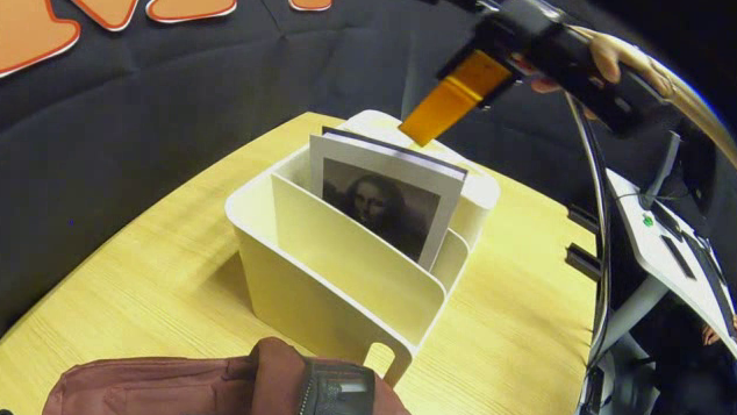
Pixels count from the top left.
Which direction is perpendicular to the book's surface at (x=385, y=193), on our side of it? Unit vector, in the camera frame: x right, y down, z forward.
x=-0.43, y=0.44, z=-0.79
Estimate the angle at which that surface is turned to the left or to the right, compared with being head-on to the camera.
26 degrees to the left
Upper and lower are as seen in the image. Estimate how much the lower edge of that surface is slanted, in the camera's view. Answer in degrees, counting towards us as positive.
-26
